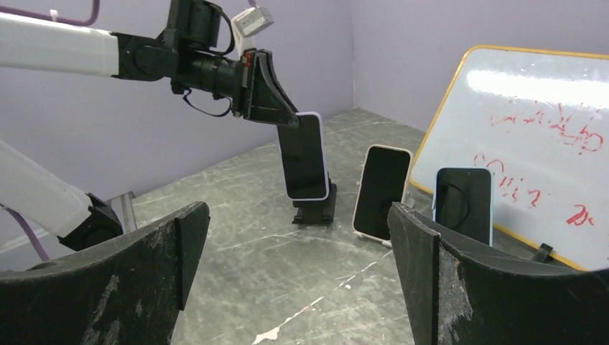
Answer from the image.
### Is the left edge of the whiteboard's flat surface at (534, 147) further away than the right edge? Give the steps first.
Normal (right, down, forward): (-0.74, -0.19, -0.64)
Result: yep

